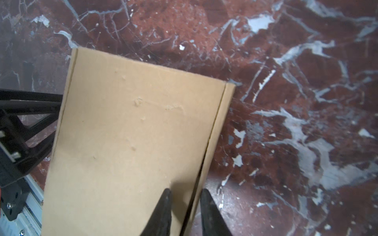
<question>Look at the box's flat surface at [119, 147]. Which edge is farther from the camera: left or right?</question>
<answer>the left edge</answer>
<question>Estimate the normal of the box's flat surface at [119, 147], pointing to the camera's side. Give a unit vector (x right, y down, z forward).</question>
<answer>x=-0.32, y=-0.05, z=-0.95</answer>
